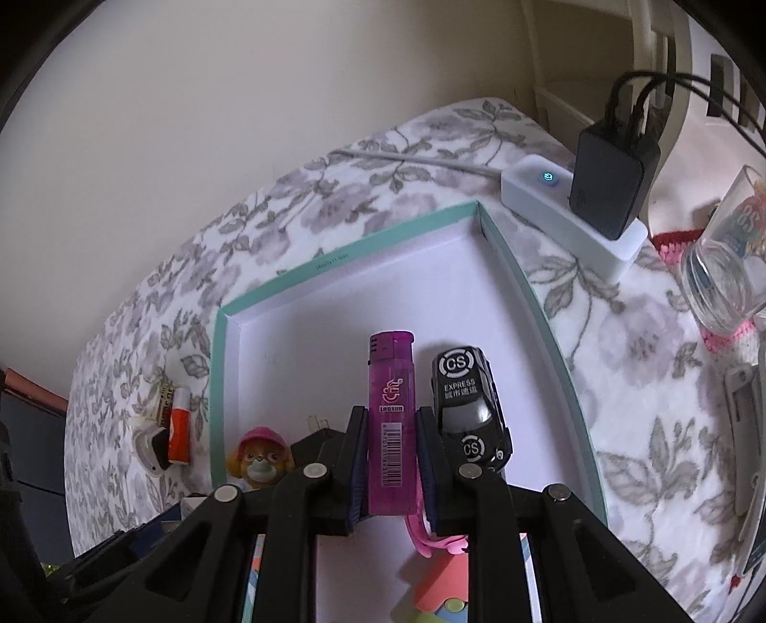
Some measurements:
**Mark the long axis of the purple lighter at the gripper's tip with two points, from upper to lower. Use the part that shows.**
(x=390, y=330) and (x=392, y=516)

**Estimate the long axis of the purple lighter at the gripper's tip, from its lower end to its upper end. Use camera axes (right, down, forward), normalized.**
[0.00, -0.89, 0.46]

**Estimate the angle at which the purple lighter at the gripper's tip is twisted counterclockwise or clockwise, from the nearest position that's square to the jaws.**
counterclockwise by 1 degree

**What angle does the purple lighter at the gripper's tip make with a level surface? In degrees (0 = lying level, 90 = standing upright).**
1 degree

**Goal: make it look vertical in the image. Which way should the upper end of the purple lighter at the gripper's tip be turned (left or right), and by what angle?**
turn it right by 1 degree

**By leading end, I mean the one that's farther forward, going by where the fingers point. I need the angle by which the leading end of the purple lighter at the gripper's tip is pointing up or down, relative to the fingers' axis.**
up by 53 degrees

